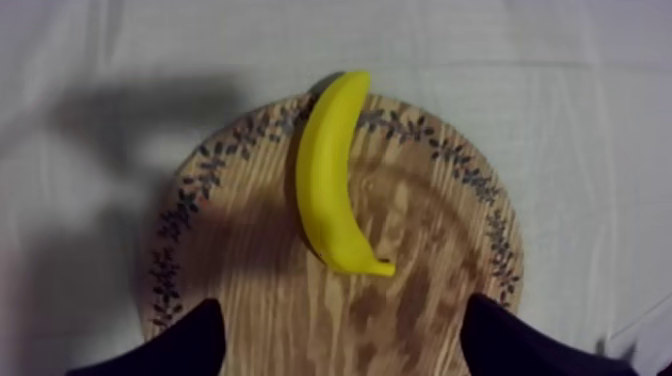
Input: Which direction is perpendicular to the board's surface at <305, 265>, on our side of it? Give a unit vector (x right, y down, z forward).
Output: x=0.18, y=0.04, z=-0.98
